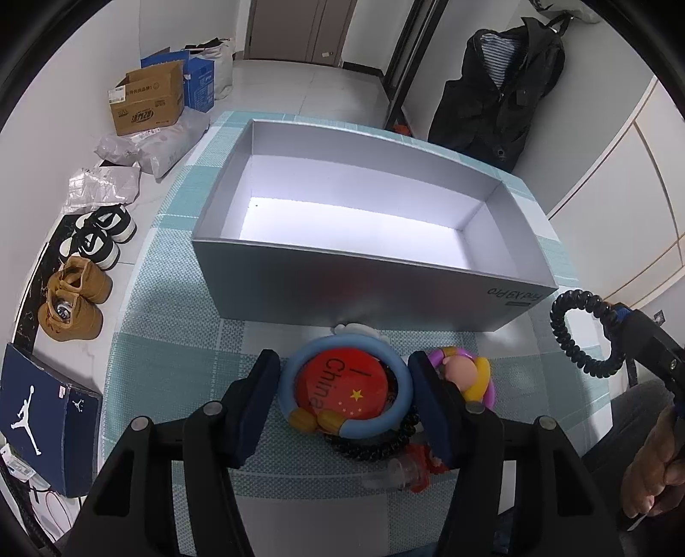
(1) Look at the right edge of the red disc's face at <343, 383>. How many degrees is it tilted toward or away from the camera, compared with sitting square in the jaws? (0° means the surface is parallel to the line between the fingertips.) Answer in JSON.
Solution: {"direction": "toward", "degrees": 8}
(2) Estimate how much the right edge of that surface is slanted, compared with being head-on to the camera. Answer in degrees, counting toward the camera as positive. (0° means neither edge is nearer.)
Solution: 7
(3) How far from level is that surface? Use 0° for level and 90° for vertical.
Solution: 23 degrees
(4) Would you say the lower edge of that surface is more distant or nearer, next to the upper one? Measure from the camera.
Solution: nearer
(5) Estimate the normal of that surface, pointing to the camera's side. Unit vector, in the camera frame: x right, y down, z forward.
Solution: [-0.12, -0.67, -0.73]
